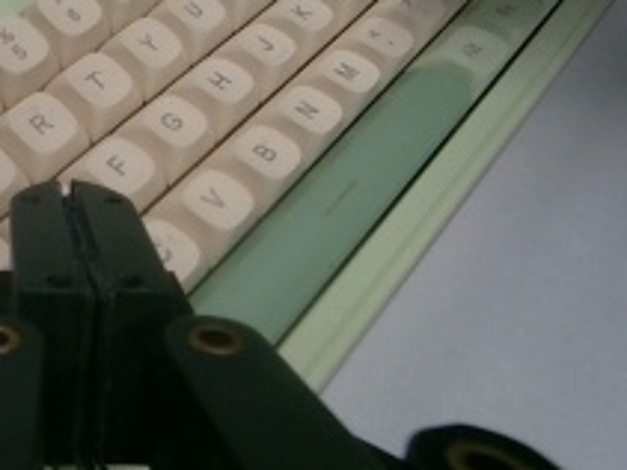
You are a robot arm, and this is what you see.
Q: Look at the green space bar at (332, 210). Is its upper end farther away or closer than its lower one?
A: Farther away.
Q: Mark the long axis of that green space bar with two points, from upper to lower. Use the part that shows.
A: (453, 66) and (226, 335)
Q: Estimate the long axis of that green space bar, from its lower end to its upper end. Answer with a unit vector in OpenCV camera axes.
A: x=0.46, y=-0.60, z=0.65
